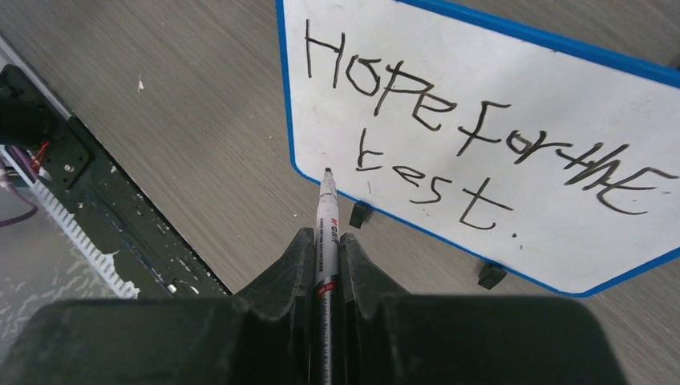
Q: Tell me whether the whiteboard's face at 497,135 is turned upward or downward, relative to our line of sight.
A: Downward.
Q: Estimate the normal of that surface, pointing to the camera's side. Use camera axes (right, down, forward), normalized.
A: [-0.46, 0.73, -0.51]
